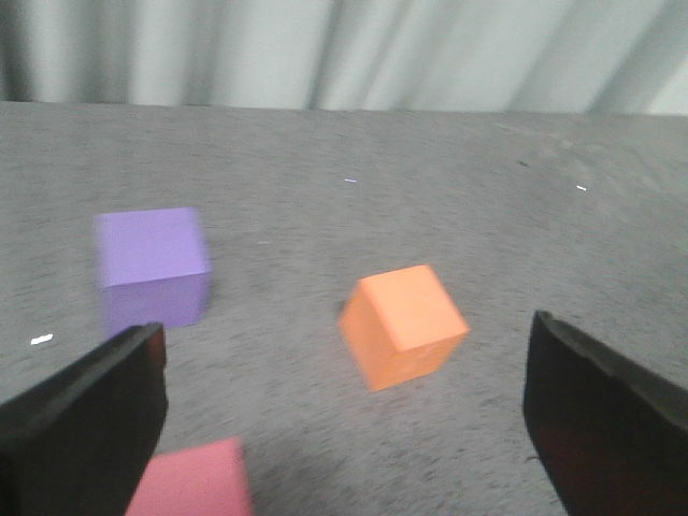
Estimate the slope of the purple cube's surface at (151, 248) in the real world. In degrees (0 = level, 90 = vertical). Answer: 1 degree
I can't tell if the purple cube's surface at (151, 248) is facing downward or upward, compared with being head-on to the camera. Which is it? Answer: up
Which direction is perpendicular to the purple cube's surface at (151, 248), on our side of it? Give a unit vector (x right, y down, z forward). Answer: (0.26, -0.66, -0.71)
